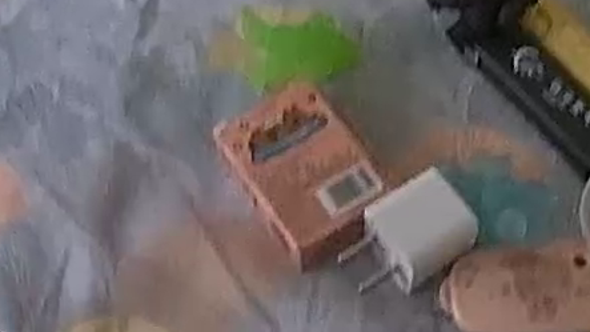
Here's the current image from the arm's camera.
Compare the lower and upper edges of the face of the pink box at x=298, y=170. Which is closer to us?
lower
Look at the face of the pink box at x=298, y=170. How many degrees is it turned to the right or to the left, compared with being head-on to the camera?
left by 5°
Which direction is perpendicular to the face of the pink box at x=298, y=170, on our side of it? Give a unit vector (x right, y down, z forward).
x=-0.07, y=-0.47, z=-0.88
